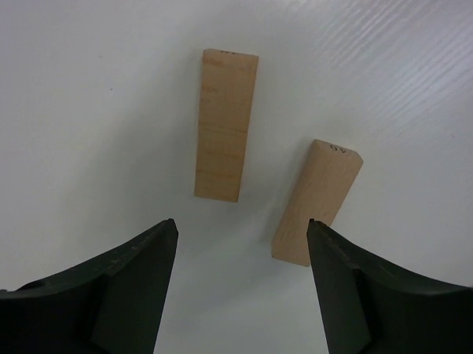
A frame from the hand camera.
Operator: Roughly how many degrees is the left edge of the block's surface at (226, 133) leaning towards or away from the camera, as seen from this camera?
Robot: Away by 6 deg
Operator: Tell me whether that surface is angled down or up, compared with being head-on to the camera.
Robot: Down
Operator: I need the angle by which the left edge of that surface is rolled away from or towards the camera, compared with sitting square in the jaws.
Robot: Away by 1 deg
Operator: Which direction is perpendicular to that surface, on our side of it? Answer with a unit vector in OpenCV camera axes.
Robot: [-0.07, 0.42, -0.91]
